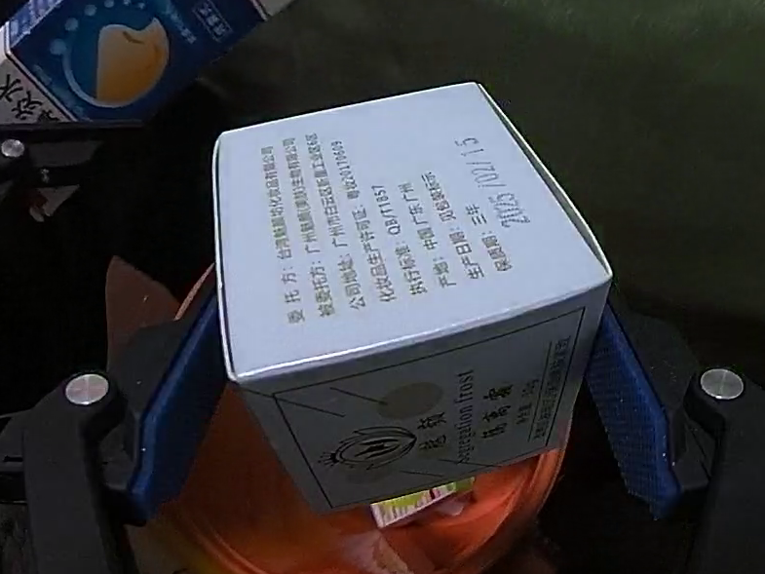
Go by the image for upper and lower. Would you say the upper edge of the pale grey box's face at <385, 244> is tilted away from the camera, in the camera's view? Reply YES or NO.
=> YES
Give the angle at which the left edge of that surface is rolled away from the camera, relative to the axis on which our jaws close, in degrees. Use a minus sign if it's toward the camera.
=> 4
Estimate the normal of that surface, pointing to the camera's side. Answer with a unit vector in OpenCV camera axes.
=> x=-0.09, y=-0.60, z=-0.80
